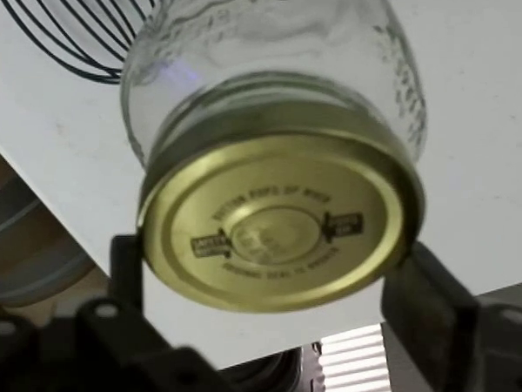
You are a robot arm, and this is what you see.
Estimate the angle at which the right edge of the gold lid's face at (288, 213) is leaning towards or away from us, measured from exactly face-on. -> 9° away.
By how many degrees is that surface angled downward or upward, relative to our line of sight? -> 33° down.
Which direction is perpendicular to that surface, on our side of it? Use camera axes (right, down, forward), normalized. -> [0.10, 0.51, -0.85]
